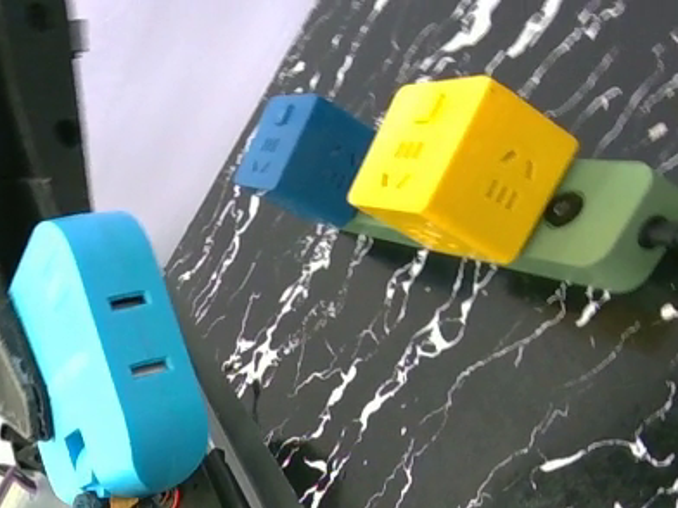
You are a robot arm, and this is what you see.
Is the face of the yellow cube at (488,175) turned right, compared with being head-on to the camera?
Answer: Yes.
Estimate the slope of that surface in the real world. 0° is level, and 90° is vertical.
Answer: 88°.
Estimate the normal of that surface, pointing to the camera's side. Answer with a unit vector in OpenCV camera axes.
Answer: [0.52, 0.17, -0.84]
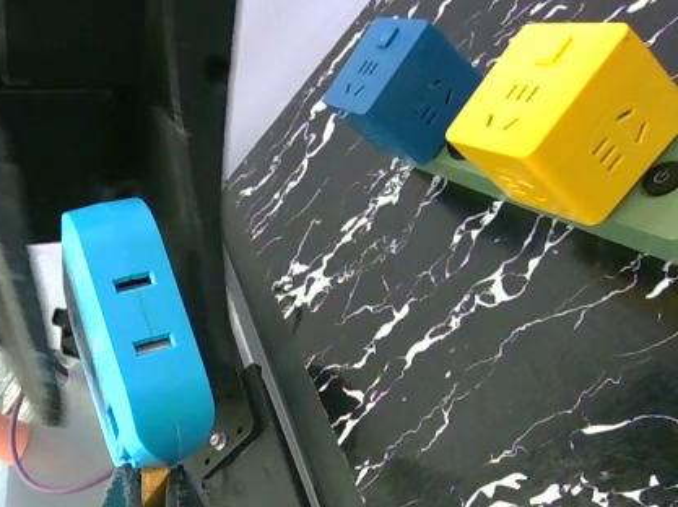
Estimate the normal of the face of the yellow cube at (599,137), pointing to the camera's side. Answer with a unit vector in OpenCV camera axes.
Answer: [0.45, 0.31, -0.84]
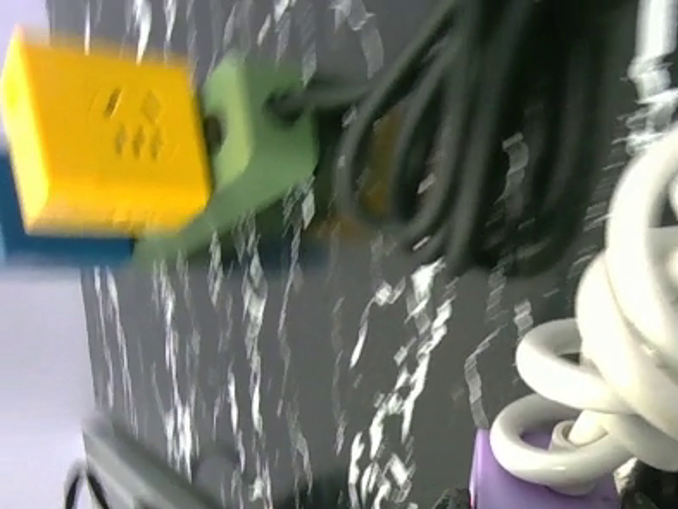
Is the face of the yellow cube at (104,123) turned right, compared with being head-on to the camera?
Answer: Yes.
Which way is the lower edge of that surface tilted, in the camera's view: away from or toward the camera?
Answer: Toward.
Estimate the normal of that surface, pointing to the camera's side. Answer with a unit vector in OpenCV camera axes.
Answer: [0.44, -0.17, -0.88]
